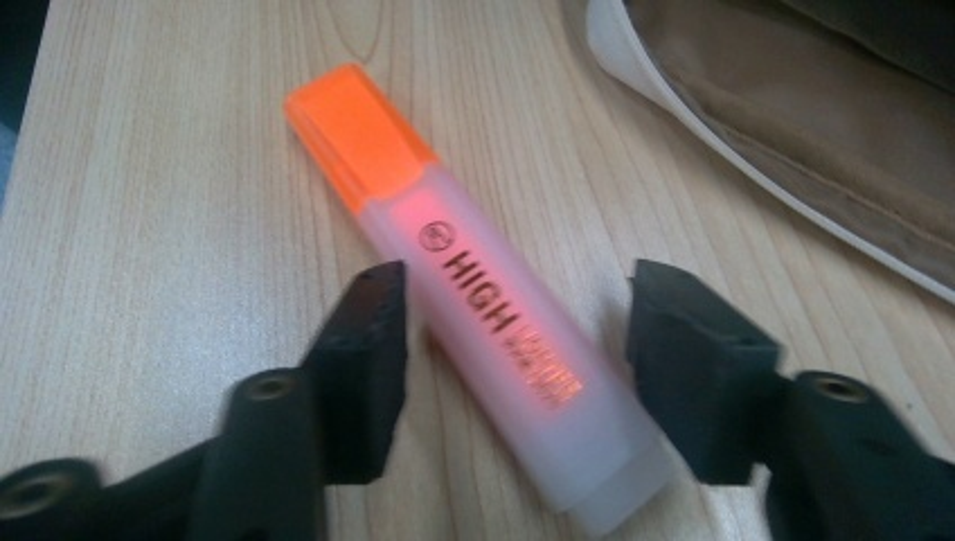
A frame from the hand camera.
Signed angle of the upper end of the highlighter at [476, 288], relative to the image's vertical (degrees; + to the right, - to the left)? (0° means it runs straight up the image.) -36
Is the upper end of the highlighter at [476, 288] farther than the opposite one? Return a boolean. true
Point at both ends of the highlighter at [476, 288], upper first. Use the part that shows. [319, 73] and [637, 510]
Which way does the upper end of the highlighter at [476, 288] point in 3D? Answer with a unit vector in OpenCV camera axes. [-0.57, -0.77, 0.28]
